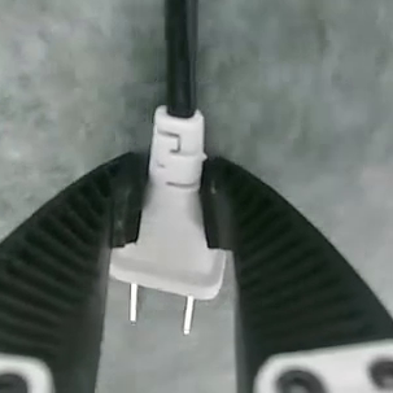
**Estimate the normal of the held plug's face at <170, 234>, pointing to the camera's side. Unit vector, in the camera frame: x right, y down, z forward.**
(-0.05, 0.49, -0.87)

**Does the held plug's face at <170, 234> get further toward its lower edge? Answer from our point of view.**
yes

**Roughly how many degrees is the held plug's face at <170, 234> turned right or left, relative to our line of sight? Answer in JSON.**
{"direction": "left", "degrees": 6}

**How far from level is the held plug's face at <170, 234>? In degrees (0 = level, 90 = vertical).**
12°

